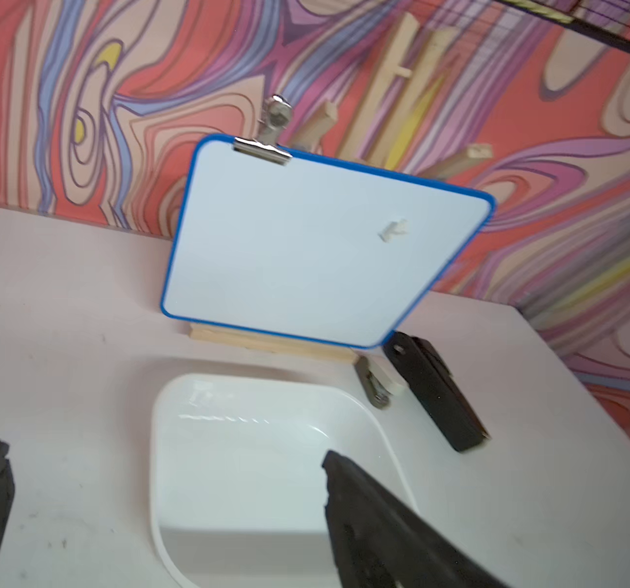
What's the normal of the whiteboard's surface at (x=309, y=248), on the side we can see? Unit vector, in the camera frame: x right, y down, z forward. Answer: x=0.29, y=0.61, z=-0.74
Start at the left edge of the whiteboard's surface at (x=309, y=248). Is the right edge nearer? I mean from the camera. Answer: no
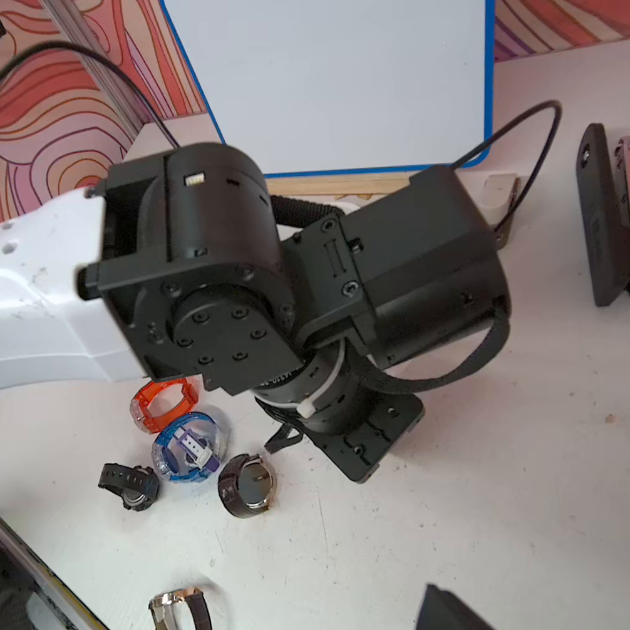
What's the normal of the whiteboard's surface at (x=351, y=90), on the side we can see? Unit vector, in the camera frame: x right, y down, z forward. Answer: x=-0.38, y=0.76, z=-0.53
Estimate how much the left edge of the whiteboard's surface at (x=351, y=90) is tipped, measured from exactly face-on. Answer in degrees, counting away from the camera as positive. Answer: 21
